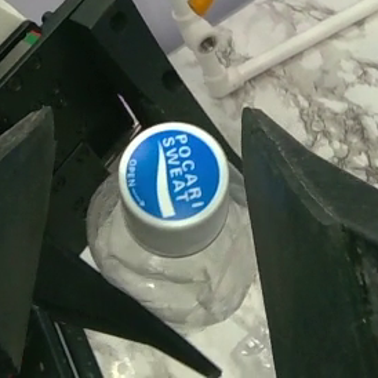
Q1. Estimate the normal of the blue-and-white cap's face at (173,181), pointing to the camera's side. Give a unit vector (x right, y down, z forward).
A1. x=0.05, y=-0.21, z=-0.98

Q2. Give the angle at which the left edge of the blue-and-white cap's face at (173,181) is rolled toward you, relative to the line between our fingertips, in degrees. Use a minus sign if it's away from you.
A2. 2

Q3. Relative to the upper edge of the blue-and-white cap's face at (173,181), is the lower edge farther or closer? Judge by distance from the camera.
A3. closer

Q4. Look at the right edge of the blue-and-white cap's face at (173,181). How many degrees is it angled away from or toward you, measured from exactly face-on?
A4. away from me by 2 deg

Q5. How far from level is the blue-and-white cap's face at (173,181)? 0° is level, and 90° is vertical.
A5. 25 deg

